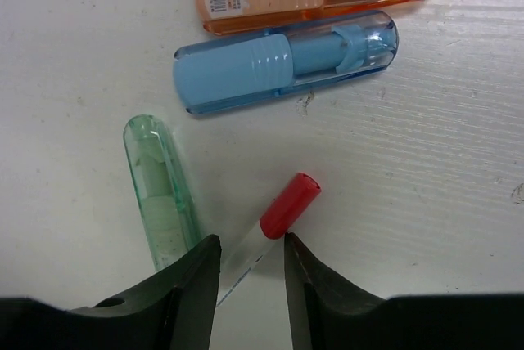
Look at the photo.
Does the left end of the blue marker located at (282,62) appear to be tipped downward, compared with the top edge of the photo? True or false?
true
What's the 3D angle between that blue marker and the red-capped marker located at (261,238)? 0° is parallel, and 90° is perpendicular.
43 deg
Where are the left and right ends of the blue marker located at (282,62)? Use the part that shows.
(176,89) and (397,33)
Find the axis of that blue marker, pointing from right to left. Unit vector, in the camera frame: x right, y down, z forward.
(-0.96, 0.17, 0.23)
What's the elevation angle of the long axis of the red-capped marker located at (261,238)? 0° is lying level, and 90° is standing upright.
7 deg
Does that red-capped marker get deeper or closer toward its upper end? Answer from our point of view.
closer
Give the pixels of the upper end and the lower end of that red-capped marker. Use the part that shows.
(312,178) and (209,300)
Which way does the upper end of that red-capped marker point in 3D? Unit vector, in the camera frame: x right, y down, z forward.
(0.53, -0.72, -0.45)
